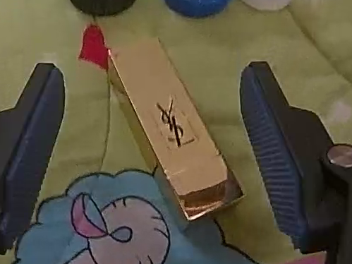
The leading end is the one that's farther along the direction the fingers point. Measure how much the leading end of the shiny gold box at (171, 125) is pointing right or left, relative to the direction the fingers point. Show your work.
Ends: upper (125, 38); lower (219, 212)
Axis, lower to upper (right, down, forward): [-0.44, -0.83, 0.34]
Fingers: [-0.05, -0.61, 0.79]
Result: Left by 27°.
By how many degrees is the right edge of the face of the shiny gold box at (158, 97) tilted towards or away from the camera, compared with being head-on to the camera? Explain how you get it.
Normal (right, down, forward): [0.06, -0.44, -0.90]
Result: Away from the camera by 2°.
